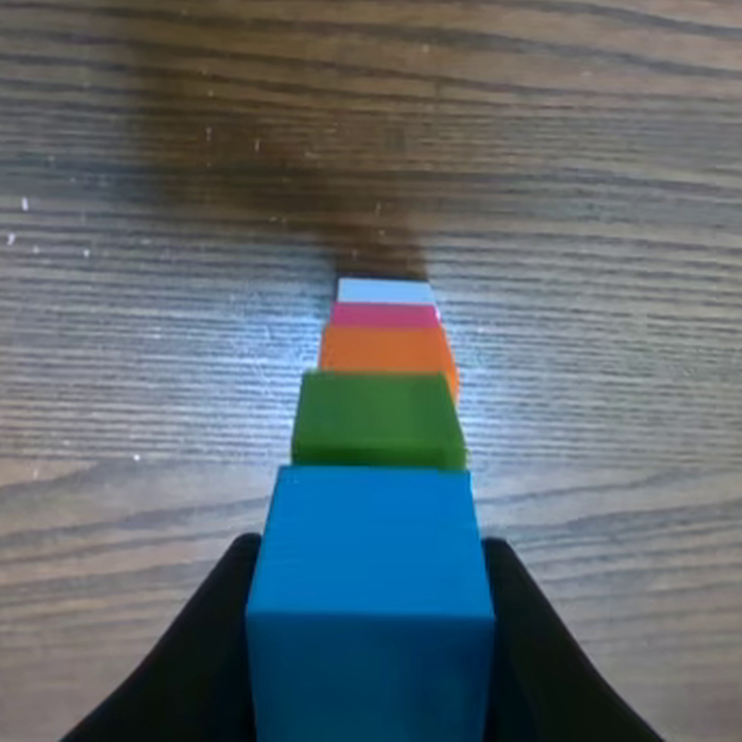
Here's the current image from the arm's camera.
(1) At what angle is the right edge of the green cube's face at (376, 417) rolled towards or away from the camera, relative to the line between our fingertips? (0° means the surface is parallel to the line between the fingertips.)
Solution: towards the camera by 2 deg
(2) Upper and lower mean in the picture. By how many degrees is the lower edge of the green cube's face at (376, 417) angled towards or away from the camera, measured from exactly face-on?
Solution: towards the camera by 57 deg
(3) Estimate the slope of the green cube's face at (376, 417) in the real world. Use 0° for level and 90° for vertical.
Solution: 83 deg
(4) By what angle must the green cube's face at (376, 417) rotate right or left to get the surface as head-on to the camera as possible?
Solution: turn it right by 2 deg
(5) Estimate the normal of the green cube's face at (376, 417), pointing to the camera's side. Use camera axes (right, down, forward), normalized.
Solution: x=-0.02, y=-0.88, z=-0.48
